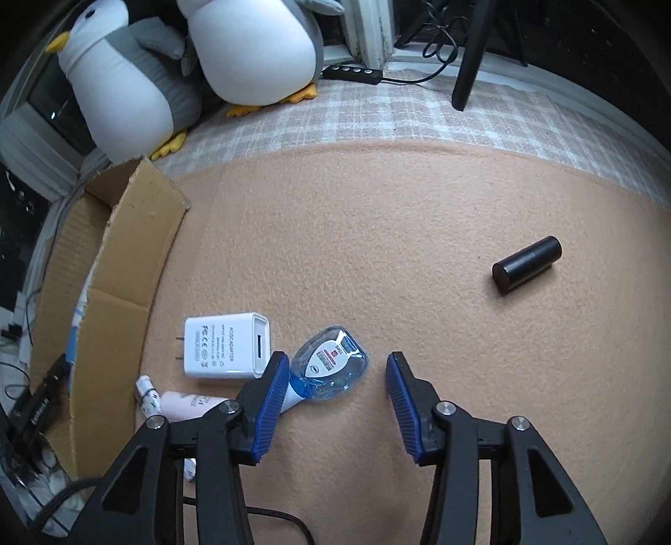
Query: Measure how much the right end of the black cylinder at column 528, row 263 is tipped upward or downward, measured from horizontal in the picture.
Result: Upward by 33°
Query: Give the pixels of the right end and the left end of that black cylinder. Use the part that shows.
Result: column 560, row 242 and column 495, row 283
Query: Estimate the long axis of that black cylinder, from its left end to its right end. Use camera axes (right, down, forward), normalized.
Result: [0.90, -0.43, -0.02]
